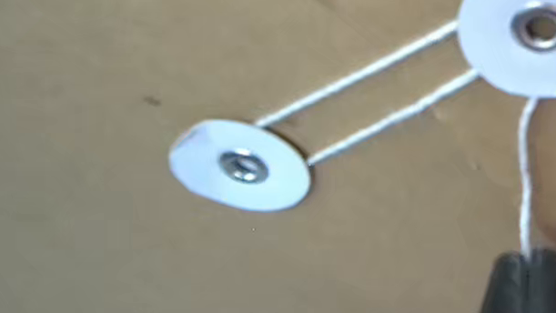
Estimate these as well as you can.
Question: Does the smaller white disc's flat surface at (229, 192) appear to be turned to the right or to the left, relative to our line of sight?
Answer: left

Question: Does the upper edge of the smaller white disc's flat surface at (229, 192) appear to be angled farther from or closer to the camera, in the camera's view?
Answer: closer

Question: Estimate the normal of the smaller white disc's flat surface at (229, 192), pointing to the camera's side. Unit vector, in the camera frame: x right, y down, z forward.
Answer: x=-0.37, y=0.73, z=-0.57

